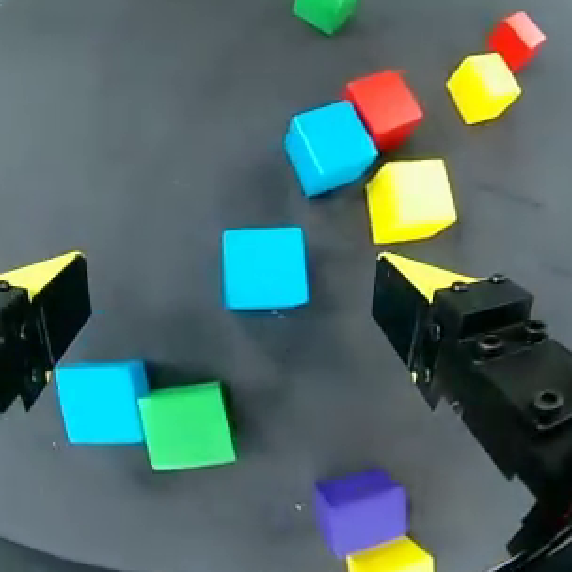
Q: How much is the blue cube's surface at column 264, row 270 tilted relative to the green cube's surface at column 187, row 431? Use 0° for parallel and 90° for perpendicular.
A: 2°
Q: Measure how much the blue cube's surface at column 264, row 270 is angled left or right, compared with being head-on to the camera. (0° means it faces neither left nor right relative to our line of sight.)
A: 4° right
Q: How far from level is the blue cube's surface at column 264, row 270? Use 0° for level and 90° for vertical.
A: 2°
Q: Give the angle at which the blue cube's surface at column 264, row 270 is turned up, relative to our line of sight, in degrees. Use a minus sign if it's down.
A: 8
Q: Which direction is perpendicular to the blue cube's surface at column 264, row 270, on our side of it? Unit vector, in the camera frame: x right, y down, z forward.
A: (0.13, -0.09, -0.99)
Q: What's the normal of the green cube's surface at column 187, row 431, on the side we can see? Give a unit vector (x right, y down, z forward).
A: (0.16, -0.11, -0.98)
